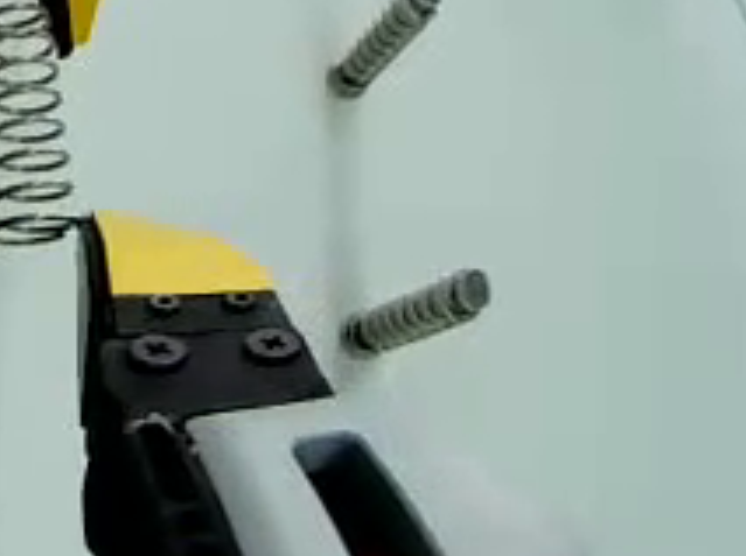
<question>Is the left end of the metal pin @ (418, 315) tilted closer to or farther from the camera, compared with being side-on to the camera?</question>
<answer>farther</answer>
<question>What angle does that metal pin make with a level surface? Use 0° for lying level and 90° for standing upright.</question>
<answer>90 degrees</answer>
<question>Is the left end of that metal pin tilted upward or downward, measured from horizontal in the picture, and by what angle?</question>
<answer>22 degrees down</answer>
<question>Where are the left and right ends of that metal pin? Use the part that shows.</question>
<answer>(346, 343) and (488, 284)</answer>
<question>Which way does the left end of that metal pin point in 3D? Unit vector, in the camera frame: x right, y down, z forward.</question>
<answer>(-0.53, 0.25, 0.81)</answer>
